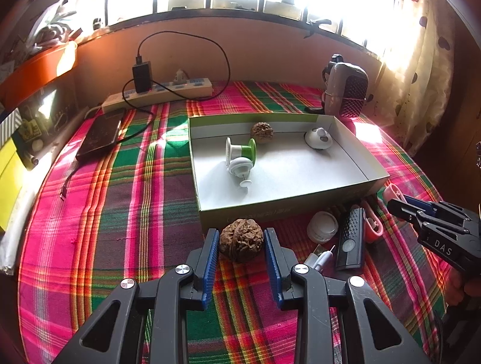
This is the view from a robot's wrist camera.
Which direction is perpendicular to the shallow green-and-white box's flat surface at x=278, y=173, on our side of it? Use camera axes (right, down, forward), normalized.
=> (0.09, -0.67, -0.74)
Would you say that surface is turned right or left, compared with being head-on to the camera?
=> right
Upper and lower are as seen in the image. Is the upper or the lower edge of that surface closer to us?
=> the lower edge
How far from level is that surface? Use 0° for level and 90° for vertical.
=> 1°
